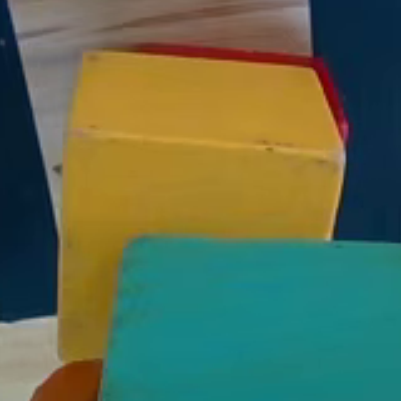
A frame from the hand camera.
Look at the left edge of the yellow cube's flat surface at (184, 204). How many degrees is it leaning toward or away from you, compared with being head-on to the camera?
0 degrees
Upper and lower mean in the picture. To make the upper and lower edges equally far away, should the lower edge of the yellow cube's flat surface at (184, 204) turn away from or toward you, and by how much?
turn it toward me by 25 degrees
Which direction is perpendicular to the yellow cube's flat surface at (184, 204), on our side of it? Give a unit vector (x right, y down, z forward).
[0.02, 0.41, -0.91]
